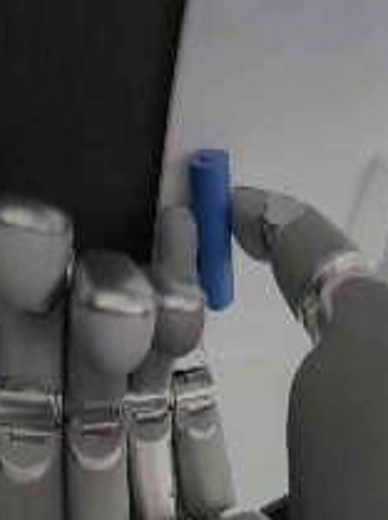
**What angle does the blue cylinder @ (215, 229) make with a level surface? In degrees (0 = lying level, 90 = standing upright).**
1°

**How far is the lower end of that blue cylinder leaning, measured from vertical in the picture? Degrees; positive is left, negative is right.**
-7

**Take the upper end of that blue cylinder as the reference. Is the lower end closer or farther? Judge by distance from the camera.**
farther

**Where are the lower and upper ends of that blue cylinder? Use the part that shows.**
(224, 309) and (205, 149)

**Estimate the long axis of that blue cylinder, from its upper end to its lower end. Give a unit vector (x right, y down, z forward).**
[0.17, 0.82, 0.55]

